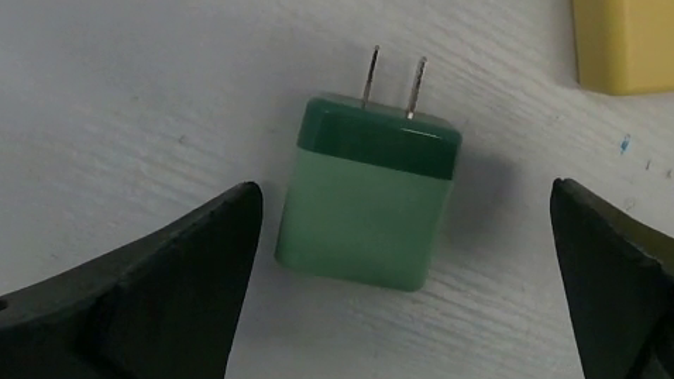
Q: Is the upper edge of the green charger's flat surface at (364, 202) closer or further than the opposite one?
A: Closer.
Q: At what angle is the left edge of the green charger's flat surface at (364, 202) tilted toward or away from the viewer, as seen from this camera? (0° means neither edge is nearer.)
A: 0 degrees.
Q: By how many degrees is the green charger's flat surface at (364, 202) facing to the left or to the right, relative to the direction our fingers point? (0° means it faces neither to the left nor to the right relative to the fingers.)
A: 9 degrees right.
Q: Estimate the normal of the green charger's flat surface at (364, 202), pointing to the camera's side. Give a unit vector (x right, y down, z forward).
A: (-0.05, 0.24, -0.97)
